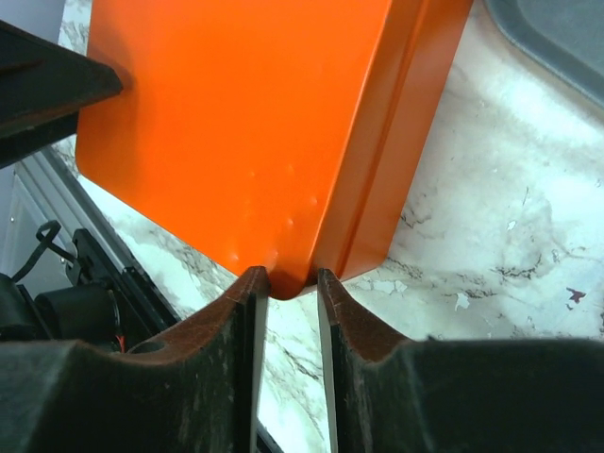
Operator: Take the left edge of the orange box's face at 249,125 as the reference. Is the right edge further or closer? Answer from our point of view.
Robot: Closer
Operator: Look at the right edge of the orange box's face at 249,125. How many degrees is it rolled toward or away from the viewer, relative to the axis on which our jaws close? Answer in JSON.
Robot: {"direction": "toward", "degrees": 33}
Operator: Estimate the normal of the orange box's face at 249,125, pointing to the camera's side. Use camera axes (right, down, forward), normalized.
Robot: x=-0.55, y=0.06, z=-0.83
